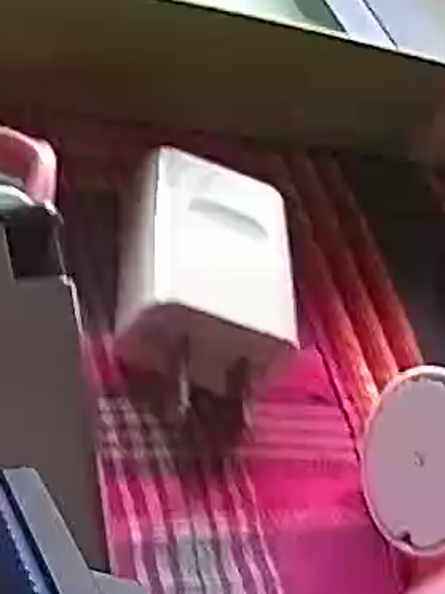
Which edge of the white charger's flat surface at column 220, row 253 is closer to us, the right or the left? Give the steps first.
Normal (right, down, forward): [0.49, -0.57, -0.66]
Result: the left edge
